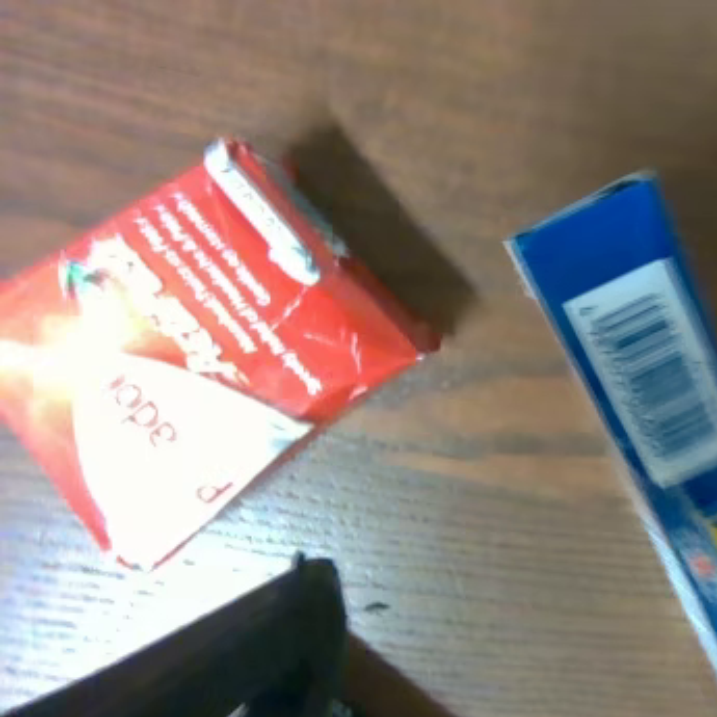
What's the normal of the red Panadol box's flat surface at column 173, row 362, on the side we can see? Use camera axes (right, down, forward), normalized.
[-0.24, 0.03, -0.97]
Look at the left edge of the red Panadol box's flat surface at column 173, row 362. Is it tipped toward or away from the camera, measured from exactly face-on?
Away.
